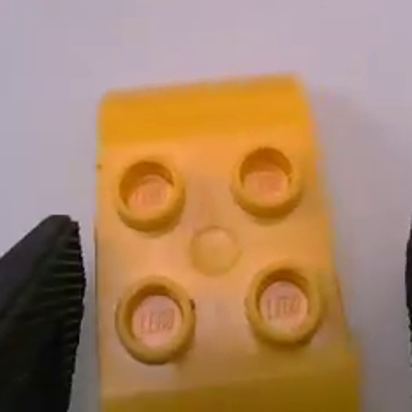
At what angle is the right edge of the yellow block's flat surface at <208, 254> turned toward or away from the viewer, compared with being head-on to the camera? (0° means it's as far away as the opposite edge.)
toward the viewer by 1°
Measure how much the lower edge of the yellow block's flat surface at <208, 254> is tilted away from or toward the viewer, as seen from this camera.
toward the viewer by 8°
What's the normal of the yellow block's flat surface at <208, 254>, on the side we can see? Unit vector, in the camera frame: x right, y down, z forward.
(-0.03, -0.20, -0.98)
